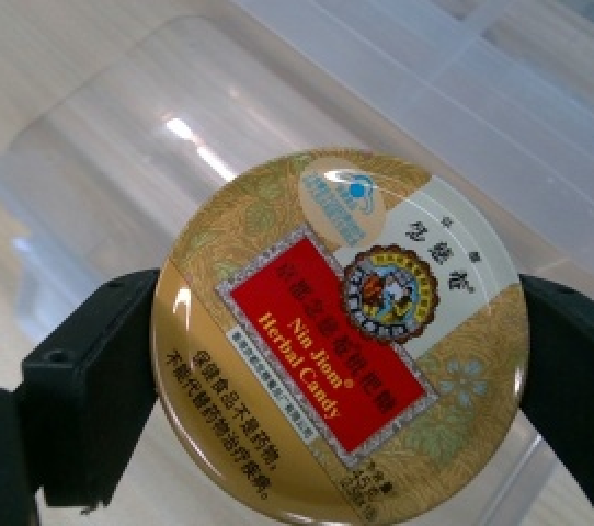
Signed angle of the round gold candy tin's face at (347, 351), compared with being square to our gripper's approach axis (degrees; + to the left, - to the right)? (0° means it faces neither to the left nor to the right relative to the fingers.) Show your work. Normal (right, down, forward): (0.02, -0.11, -0.99)
Fingers: (-0.03, -0.31, 0.95)
Result: 1
